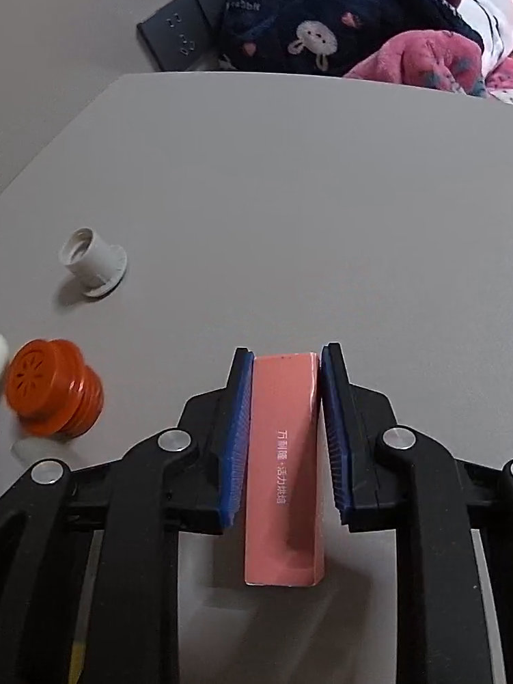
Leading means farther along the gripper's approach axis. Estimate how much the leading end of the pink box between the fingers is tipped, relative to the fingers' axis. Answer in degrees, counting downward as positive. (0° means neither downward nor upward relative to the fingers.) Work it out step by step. Ends: upper <281, 353>; lower <283, 587>
Axis, lower to upper (right, down, forward): [0.03, -0.91, 0.42]
Fingers: [0.07, -0.45, 0.89]
Result: -39
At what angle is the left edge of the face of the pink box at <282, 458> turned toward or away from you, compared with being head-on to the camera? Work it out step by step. Normal (right, down, forward): [-0.24, -0.41, -0.88]
Result: 11 deg away from me
